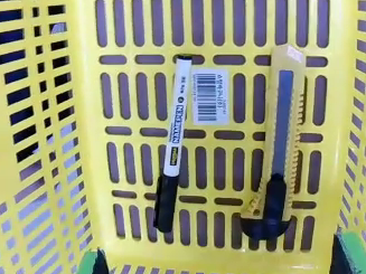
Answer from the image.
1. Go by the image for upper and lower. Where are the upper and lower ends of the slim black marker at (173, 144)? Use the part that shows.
(186, 56) and (162, 232)
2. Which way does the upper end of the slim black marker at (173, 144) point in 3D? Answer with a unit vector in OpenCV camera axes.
(0.14, -0.93, -0.35)
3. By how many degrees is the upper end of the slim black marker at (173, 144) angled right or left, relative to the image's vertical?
Right by 8°.
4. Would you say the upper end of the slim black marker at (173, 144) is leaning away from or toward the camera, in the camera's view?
Toward.
